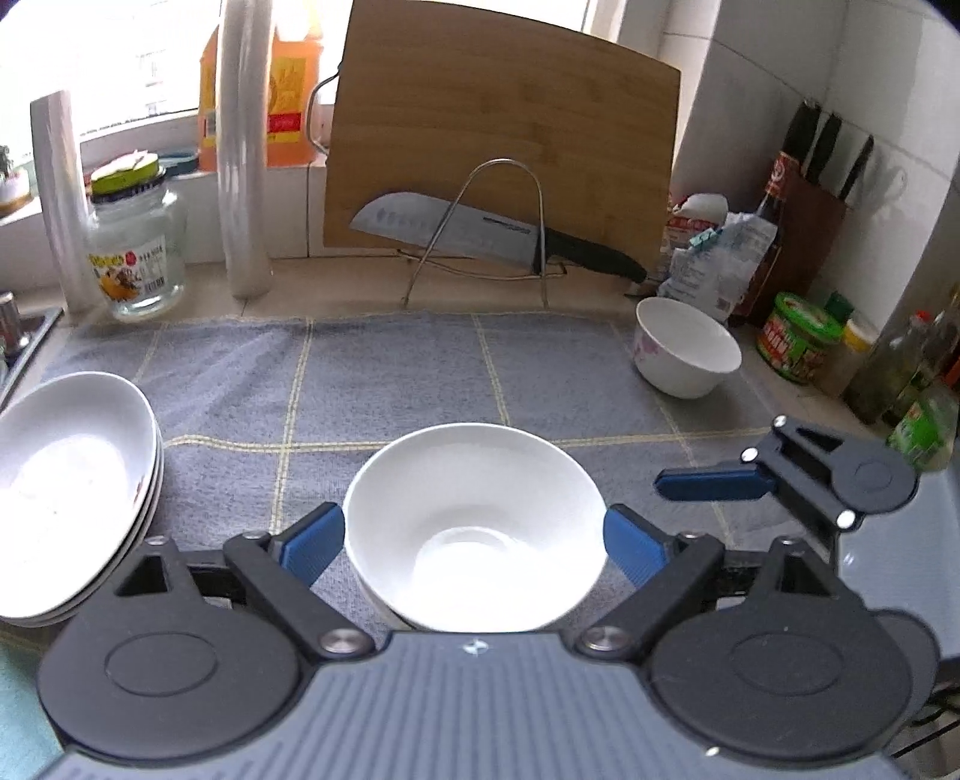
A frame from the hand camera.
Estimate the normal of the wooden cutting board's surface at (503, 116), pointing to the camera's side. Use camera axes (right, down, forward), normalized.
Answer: (0.25, 0.40, -0.88)
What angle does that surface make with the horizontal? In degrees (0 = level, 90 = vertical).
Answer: 71 degrees.
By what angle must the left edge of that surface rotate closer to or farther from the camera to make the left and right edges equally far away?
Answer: Turn it 18 degrees farther from the camera.
